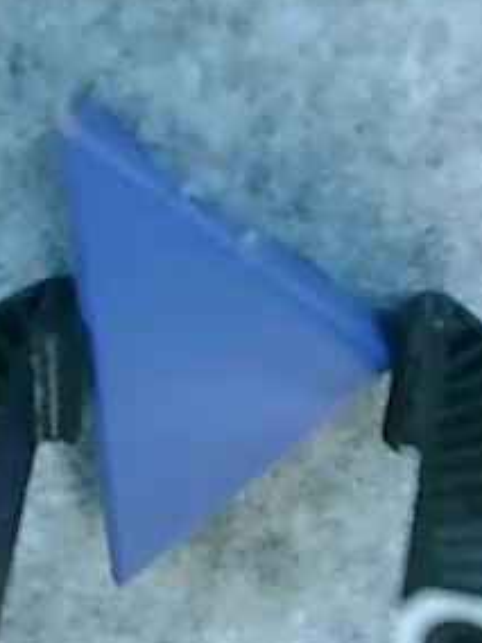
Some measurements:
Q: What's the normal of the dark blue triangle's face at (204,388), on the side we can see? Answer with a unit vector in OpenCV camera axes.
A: [0.08, 0.60, -0.80]
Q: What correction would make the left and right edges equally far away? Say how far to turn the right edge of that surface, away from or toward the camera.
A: Turn it 4 degrees toward the camera.
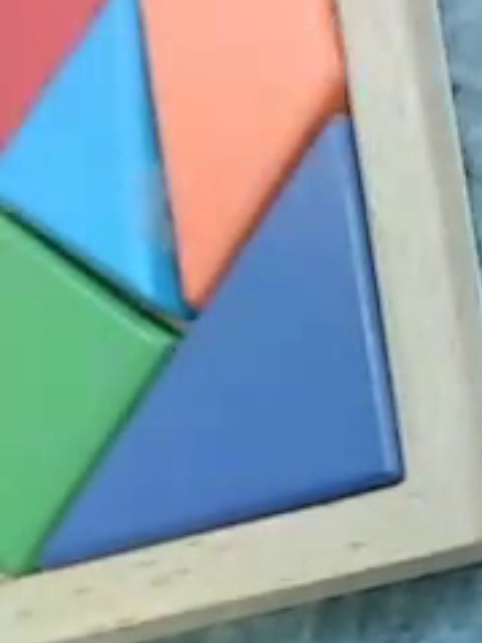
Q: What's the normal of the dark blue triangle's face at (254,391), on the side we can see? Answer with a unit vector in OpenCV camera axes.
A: [-0.57, -0.30, -0.76]
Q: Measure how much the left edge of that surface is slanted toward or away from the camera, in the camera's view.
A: 36 degrees away.
